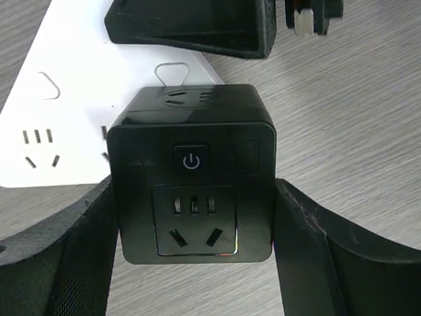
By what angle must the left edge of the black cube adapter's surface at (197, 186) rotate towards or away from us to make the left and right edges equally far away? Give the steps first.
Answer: Normal (right, down, forward): [-0.01, 0.36, -0.93]
Result: Turn it towards us by 3°
